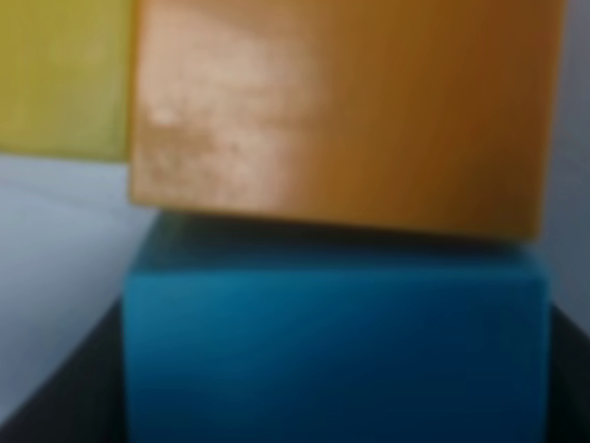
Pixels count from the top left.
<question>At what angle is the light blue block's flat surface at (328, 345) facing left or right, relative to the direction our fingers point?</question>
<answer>right by 1 deg</answer>
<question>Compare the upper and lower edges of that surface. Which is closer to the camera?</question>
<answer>the upper edge</answer>
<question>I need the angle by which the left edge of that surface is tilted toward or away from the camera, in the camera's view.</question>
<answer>toward the camera by 4 deg</answer>
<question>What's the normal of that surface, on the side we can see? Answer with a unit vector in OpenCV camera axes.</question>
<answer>[0.03, 0.25, -0.97]</answer>
